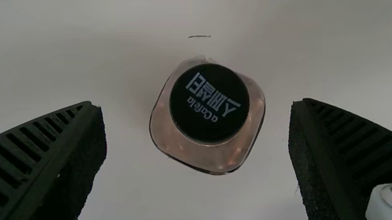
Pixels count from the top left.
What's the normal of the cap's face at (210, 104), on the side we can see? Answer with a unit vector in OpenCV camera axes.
(0.01, -0.14, -0.99)
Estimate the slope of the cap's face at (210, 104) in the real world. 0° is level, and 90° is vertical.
1 degree
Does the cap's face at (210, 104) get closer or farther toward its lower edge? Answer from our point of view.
Closer
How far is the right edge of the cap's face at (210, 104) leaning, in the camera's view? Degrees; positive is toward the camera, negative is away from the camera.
-3
